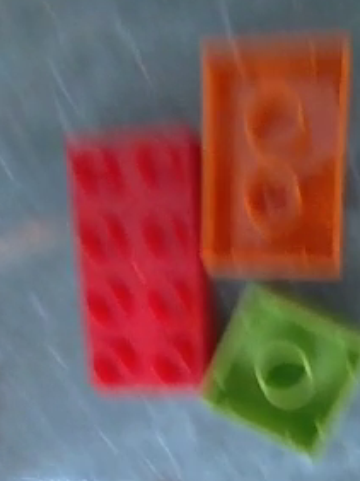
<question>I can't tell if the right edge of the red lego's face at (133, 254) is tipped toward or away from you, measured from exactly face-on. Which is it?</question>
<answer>toward</answer>
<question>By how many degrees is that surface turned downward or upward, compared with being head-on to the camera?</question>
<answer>4 degrees down</answer>
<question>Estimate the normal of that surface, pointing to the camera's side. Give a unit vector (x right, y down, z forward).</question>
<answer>[-0.24, 0.05, -0.97]</answer>
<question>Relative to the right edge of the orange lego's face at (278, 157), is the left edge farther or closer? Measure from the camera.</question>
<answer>farther</answer>
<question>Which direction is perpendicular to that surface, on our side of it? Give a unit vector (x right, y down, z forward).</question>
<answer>[-0.33, 0.07, -0.94]</answer>
